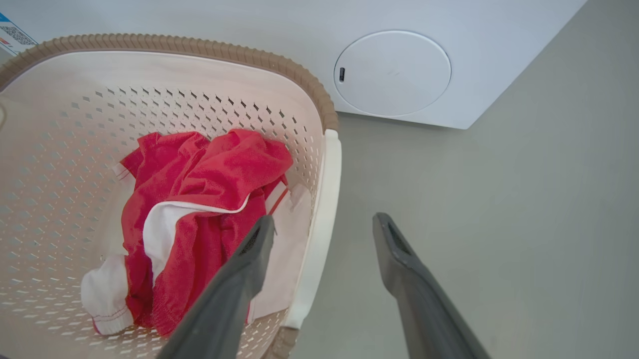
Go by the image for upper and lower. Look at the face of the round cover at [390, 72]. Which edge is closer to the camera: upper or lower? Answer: The upper edge
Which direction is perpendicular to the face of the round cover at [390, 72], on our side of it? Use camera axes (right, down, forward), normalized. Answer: [-0.17, 0.94, -0.29]
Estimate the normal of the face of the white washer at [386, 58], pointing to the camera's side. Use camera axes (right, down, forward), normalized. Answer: [-0.18, 0.94, -0.29]
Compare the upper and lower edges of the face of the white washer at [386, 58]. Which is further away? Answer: The lower edge
